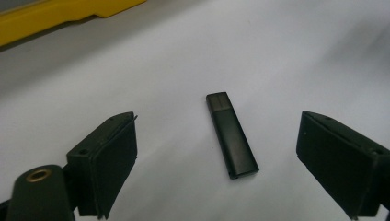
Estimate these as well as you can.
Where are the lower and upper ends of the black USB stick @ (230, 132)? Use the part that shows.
(246, 175) and (215, 92)
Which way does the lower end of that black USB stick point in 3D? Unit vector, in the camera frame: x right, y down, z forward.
(0.25, 0.84, -0.49)
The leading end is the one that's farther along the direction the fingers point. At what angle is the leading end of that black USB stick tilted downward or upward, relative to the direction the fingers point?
42° up.
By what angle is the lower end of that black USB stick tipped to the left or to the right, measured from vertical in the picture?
20° right.
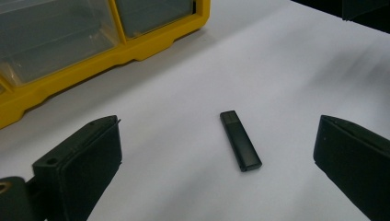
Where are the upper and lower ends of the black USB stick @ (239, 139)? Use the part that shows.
(226, 110) and (252, 170)
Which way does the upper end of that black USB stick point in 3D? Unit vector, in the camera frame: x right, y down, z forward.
(-0.23, -0.75, 0.62)
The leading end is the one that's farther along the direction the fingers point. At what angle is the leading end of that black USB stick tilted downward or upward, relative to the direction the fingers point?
33° up.
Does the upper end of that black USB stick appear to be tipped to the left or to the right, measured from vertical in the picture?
Left.
